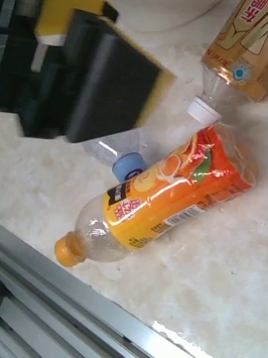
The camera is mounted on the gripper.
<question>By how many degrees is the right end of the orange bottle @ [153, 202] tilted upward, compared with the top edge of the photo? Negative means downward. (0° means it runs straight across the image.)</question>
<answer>31</answer>
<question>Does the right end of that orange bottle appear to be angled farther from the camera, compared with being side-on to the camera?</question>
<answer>no</answer>
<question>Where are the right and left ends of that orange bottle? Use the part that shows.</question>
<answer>[244, 147] and [58, 259]</answer>
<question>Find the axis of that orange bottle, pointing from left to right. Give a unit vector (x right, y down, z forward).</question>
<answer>(0.76, -0.48, -0.44)</answer>
